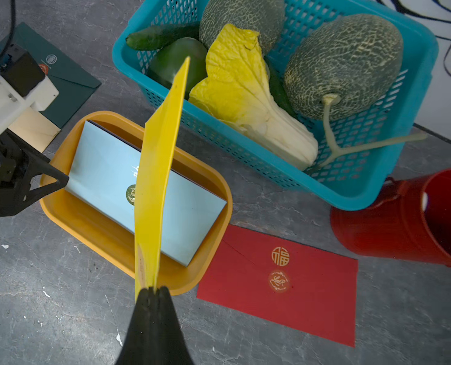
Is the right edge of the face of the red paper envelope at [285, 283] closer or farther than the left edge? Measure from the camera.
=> Farther.
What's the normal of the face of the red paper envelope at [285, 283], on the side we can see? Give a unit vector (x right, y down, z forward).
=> x=0.29, y=-0.21, z=-0.93
